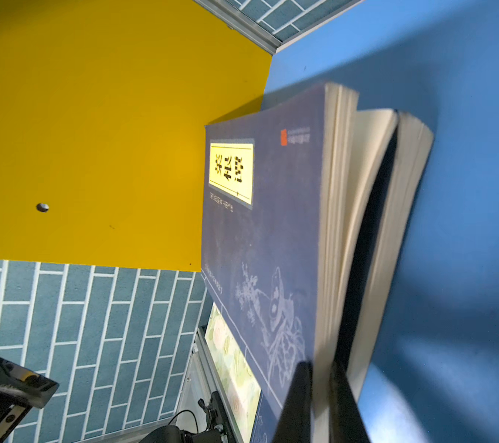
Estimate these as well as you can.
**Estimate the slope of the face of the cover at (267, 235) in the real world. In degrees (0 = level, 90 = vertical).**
10 degrees

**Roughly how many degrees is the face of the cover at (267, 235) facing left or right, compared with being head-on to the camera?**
66 degrees left

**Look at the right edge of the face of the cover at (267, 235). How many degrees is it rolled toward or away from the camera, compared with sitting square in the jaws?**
56 degrees toward the camera

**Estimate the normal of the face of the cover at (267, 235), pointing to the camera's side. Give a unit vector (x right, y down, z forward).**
(-0.94, 0.01, -0.34)

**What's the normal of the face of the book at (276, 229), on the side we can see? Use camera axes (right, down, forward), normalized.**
(-0.94, 0.02, -0.34)

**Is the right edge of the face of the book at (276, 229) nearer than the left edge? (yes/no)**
yes

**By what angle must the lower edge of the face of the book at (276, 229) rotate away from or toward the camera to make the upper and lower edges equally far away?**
turn it 4 degrees toward the camera

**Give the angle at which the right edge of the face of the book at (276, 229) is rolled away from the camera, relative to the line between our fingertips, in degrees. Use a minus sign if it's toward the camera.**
-56

